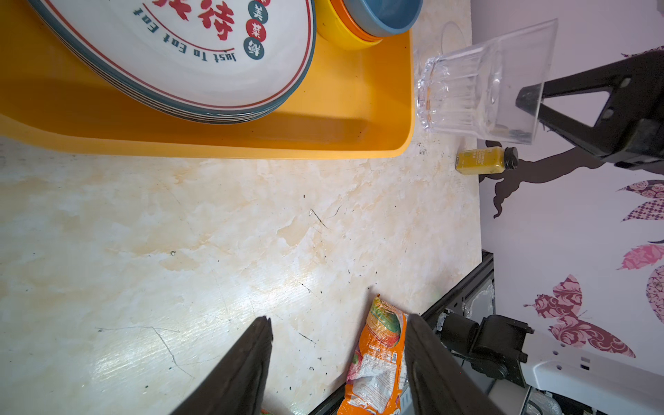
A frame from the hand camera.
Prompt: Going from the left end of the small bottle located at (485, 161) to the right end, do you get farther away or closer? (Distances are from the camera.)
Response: Closer.

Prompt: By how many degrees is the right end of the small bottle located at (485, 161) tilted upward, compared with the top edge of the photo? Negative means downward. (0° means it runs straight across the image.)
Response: 6

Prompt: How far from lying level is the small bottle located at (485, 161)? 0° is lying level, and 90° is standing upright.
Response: 88°.

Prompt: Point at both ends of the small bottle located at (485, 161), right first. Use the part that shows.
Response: (518, 158) and (456, 164)

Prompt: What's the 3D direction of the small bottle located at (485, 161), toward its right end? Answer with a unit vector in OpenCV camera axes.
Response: (0.63, 0.03, -0.78)

